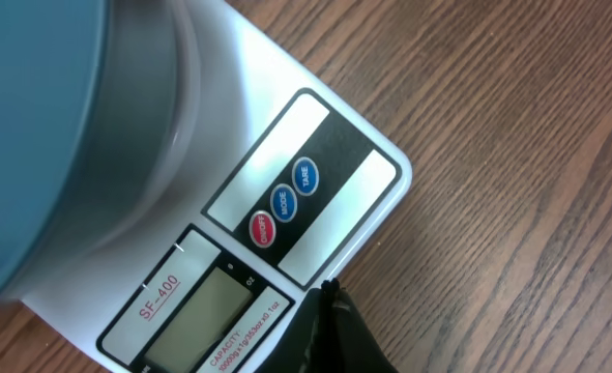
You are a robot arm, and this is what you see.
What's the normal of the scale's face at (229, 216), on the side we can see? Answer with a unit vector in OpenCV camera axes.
(-0.02, 0.08, -1.00)
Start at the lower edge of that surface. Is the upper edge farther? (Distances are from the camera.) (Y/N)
N
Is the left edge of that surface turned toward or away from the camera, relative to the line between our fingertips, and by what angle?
3 deg toward
